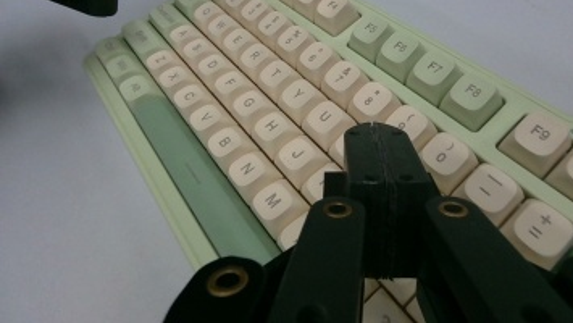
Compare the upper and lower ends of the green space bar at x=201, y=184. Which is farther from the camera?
Upper
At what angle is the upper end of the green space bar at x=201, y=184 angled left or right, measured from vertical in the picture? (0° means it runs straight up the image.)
34 deg left
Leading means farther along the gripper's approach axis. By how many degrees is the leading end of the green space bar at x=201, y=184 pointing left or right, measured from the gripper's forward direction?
44 deg left
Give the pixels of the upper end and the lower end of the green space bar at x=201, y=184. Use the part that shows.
x=143, y=97 and x=258, y=268
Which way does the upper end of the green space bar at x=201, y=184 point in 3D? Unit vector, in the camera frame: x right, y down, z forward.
[-0.56, -0.62, 0.55]
